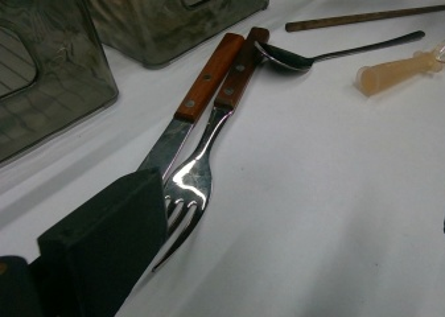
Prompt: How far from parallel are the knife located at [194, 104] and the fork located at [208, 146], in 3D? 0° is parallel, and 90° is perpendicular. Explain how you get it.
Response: Ends: upper [238, 33]; lower [150, 175]
Axis, lower to upper (right, down, forward): (0.36, -0.79, 0.50)
Other ends: upper [259, 25]; lower [156, 272]
Other axis, lower to upper: (0.29, -0.80, 0.52)
Result: 4°

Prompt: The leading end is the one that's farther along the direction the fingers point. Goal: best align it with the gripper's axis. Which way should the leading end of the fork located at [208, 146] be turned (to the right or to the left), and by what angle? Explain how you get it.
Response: Ends: upper [259, 25]; lower [156, 272]
Axis, lower to upper (right, down, forward): (0.29, -0.80, 0.52)
Fingers: (0.19, -0.30, 0.93)
Result: turn it 13° to the left

